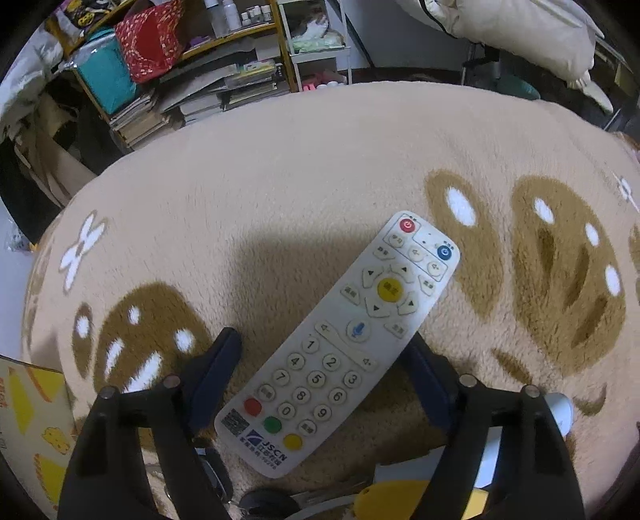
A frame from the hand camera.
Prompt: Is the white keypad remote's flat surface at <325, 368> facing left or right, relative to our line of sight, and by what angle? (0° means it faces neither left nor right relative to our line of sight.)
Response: Left by 3 deg.

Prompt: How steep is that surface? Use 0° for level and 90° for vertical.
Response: 4 deg.

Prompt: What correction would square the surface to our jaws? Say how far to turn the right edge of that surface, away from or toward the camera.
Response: Turn it away from the camera by 5 deg.

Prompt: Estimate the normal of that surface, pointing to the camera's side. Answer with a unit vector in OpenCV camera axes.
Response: x=-0.08, y=-0.38, z=-0.92

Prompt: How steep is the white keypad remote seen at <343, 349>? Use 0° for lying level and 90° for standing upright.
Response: 2 deg.

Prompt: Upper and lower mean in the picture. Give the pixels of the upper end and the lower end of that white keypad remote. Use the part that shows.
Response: <439, 231> and <234, 453>

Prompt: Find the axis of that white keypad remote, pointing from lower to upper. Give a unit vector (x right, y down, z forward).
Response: x=0.68, y=-0.70, z=0.22

